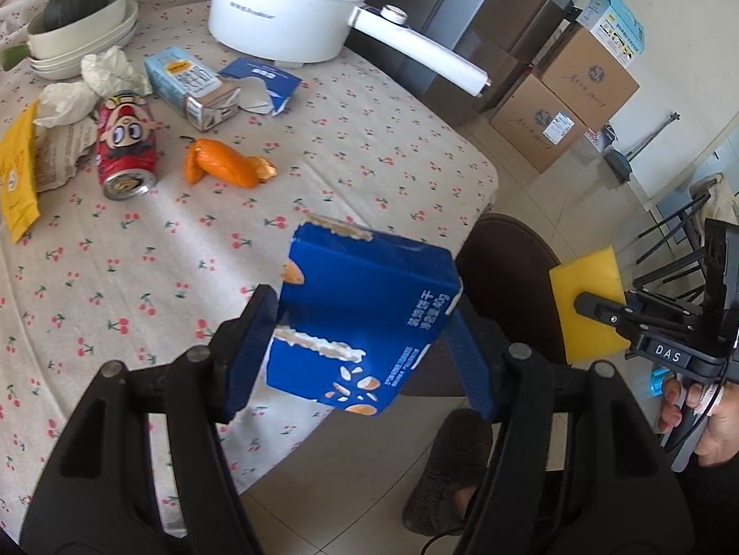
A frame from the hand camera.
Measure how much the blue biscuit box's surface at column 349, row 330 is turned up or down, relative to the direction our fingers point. Down by 1 degree.
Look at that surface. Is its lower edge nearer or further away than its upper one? Further away.
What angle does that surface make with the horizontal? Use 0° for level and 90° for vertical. 56 degrees.
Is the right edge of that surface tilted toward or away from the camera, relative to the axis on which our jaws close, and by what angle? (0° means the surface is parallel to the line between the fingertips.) Toward the camera by 6 degrees.
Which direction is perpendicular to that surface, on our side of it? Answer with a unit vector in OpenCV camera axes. [-0.06, 0.47, -0.88]
